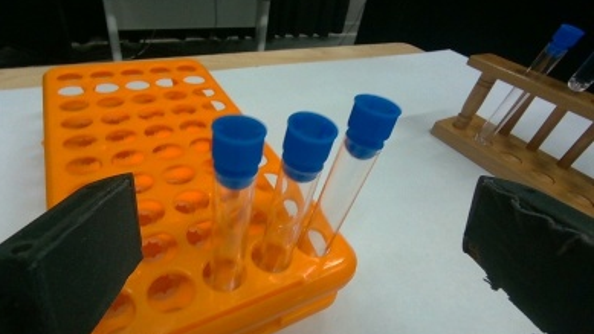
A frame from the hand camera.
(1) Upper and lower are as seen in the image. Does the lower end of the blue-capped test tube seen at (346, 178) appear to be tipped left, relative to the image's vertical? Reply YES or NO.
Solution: YES
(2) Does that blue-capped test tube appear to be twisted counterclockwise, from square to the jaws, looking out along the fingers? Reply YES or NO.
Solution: NO
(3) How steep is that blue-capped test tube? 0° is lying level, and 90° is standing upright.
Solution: 85 deg.
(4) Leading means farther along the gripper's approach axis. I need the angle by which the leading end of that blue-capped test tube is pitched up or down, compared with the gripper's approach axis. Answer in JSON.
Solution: {"direction": "down", "degrees": 69}
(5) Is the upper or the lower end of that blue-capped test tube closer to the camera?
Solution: The upper end.
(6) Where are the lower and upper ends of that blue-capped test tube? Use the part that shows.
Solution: (309, 254) and (384, 98)
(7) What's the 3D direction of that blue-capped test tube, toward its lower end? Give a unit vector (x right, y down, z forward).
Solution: [-0.27, 0.77, 0.57]
